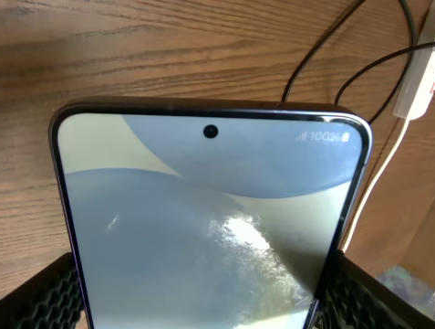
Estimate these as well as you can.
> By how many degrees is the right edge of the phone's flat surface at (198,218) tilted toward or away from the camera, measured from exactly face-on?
0°
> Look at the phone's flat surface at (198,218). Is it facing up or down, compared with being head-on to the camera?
down
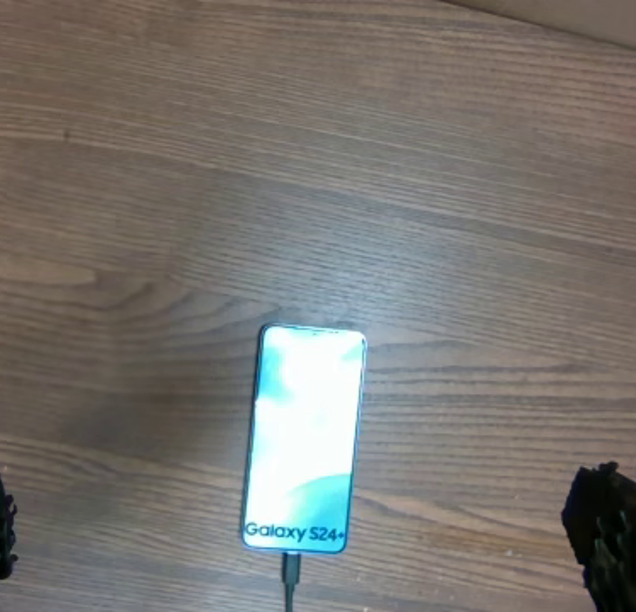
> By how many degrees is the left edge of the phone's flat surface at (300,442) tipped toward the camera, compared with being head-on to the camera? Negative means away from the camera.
7
